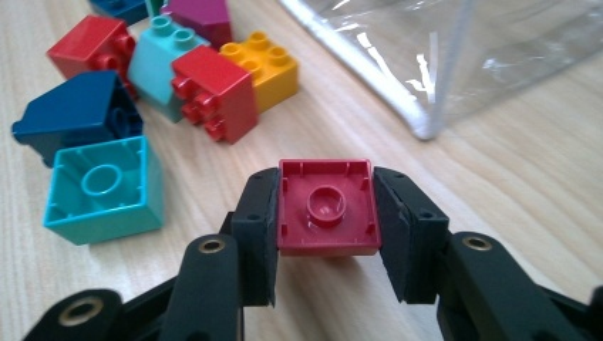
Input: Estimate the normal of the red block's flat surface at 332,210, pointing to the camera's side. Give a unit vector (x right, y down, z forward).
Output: [-0.02, -0.59, -0.80]
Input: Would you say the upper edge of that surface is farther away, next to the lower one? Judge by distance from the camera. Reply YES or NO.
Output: YES
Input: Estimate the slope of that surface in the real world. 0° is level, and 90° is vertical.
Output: 5 deg.
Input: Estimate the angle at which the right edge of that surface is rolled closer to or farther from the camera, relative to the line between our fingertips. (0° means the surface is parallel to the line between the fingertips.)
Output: Closer to the camera by 2 deg.
